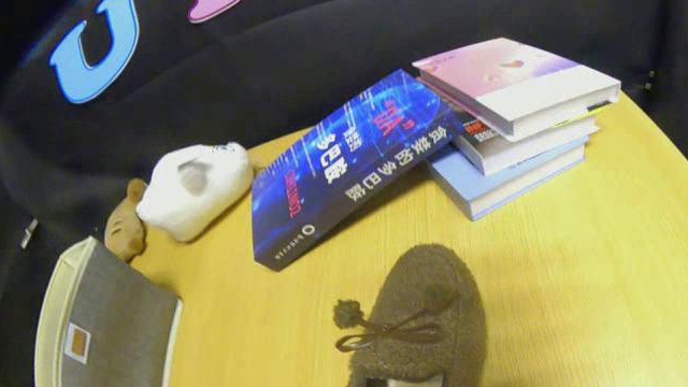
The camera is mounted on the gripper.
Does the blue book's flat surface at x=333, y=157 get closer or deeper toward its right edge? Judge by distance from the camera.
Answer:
closer
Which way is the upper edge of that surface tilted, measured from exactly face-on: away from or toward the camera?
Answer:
away
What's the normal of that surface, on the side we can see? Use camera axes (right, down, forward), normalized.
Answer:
x=-0.62, y=-0.54, z=-0.57
